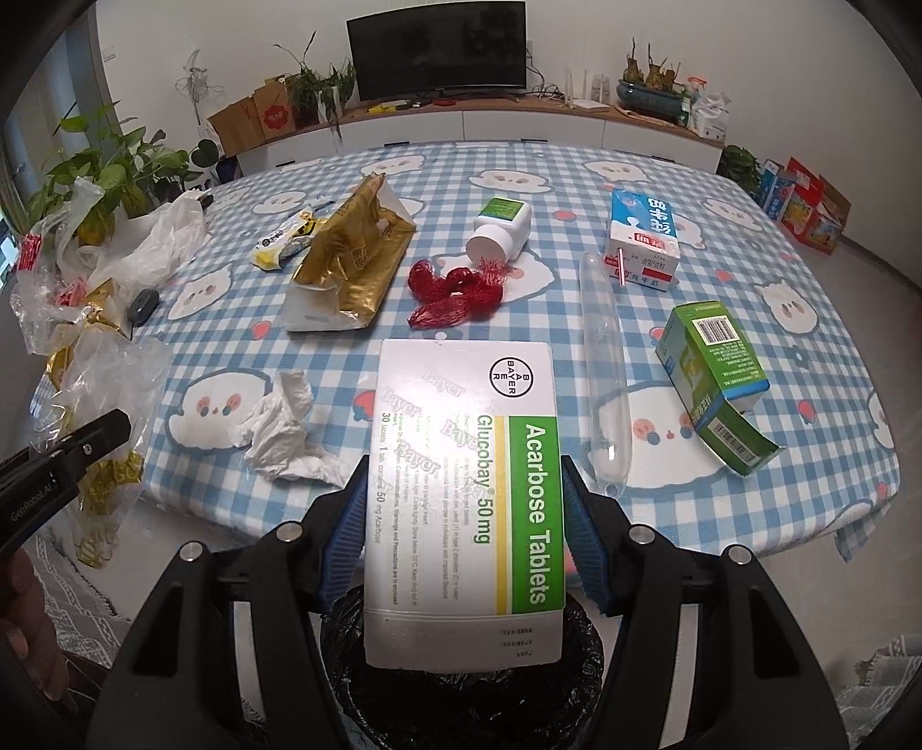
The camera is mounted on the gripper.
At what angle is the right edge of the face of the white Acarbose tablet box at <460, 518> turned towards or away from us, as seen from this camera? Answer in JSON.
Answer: {"direction": "away", "degrees": 1}
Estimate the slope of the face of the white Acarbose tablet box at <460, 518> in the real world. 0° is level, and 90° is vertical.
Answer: 10°
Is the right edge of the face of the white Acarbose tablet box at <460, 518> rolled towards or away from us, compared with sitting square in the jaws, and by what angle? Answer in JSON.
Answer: {"direction": "away", "degrees": 3}
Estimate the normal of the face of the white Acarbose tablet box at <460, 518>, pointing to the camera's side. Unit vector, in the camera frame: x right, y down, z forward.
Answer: [0.03, -0.44, -0.90]
